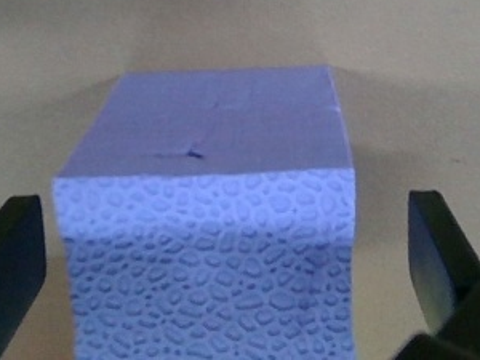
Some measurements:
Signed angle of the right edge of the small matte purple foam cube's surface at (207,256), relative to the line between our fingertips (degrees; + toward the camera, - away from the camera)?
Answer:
1
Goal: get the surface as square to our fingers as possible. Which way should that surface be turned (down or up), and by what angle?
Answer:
turn it up by 3°
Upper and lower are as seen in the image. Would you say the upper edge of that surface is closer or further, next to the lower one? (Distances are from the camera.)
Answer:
closer
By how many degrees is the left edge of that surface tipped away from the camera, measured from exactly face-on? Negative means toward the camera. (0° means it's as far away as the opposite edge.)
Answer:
6
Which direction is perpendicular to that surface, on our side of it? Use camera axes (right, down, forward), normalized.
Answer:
(-0.05, 0.46, -0.88)
